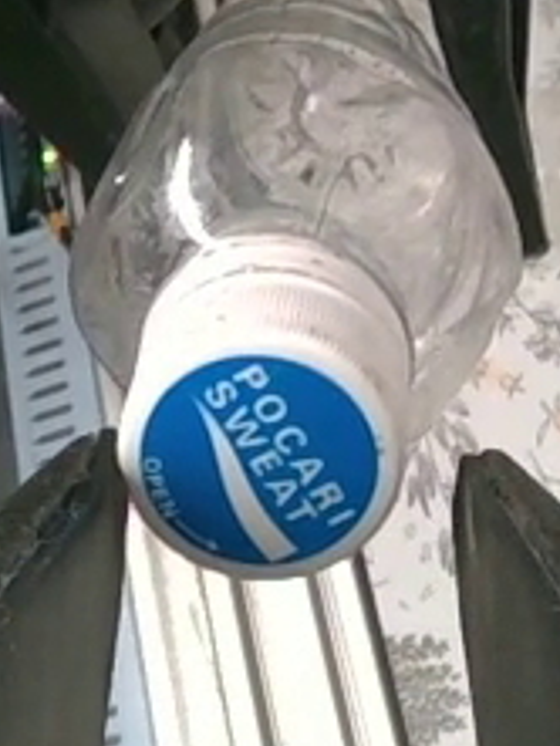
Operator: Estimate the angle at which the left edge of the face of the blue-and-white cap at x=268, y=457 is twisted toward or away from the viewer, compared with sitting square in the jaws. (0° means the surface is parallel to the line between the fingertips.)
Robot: Away from the viewer by 3 degrees
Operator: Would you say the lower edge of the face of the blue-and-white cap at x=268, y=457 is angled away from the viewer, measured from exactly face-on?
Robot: Yes
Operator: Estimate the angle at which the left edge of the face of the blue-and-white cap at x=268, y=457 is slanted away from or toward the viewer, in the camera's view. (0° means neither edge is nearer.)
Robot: Away from the viewer by 5 degrees
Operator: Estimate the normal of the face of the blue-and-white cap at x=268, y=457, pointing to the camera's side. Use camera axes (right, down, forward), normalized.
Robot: x=-0.07, y=0.41, z=-0.91
